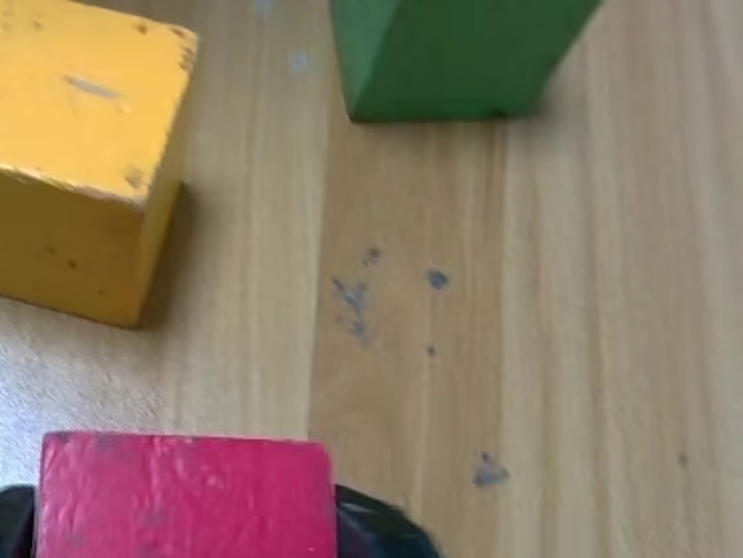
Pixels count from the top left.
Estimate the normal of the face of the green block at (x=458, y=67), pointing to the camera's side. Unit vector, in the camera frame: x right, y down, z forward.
[0.17, 0.84, -0.51]

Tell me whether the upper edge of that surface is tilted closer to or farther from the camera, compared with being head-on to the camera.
closer to the camera

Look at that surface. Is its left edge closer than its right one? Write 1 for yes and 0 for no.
1

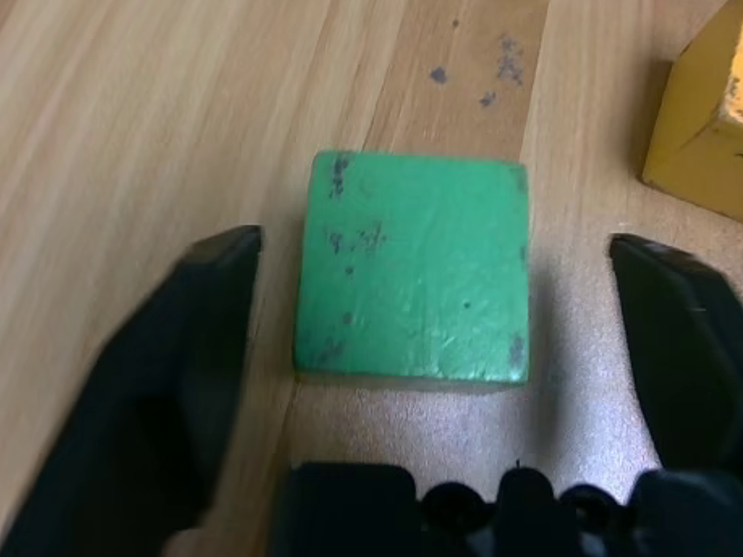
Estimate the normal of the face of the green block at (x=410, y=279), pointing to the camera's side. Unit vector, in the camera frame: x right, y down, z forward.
[0.00, -0.24, -0.97]

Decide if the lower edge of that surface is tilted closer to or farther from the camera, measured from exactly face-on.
closer to the camera

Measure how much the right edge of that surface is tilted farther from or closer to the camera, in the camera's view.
farther from the camera by 3°

